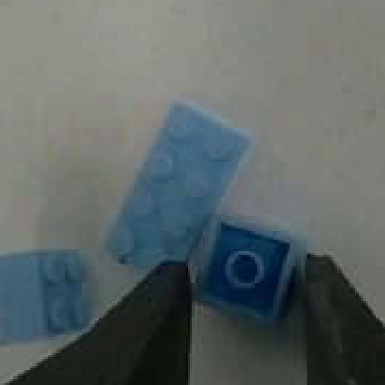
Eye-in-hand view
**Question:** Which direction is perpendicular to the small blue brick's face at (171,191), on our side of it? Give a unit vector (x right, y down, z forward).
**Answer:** (-0.36, -0.07, -0.93)

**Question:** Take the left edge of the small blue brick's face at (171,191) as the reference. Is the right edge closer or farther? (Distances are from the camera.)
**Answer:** Closer.

